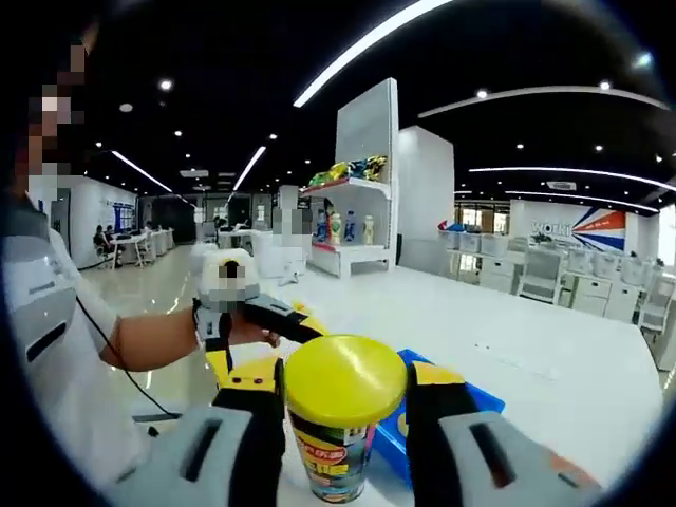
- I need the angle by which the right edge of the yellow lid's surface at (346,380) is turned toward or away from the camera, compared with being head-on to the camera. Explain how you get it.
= Normal (right, down, forward): x=0.05, y=-0.96, z=-0.28
Result: away from the camera by 4 deg
